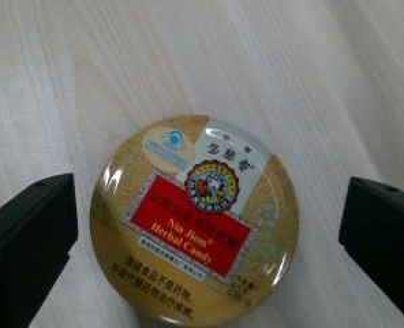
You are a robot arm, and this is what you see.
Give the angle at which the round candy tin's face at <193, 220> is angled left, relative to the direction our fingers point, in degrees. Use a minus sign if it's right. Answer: -1
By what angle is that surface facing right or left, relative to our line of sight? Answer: 4° right.
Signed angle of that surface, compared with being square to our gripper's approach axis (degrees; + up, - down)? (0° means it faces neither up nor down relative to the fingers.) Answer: 25
